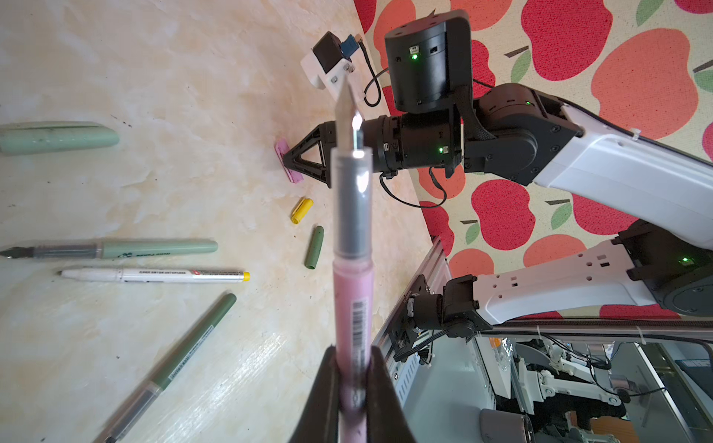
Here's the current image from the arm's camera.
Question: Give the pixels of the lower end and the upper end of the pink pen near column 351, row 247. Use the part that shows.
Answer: column 356, row 442 and column 347, row 81

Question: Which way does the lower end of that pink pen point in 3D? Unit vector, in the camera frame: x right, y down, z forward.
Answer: x=0.02, y=0.94, z=0.35

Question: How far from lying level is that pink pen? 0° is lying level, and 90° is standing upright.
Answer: 23 degrees

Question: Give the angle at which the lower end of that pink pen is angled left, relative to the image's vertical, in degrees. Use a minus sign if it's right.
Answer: -1

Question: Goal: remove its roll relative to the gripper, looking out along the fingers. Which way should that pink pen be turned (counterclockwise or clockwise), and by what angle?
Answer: Turn it 1 degree clockwise

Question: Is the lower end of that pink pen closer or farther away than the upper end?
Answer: Farther away

